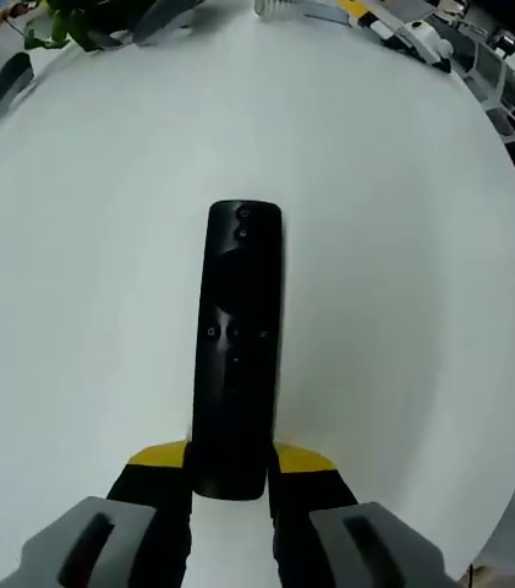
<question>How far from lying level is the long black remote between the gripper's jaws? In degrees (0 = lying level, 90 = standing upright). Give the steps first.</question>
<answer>Ends: upper (243, 200); lower (228, 499)
Axis, lower to upper (right, down, forward): [0.04, -0.98, 0.21]
Up: [0.05, -0.19, -0.98]
Result: 1°.</answer>
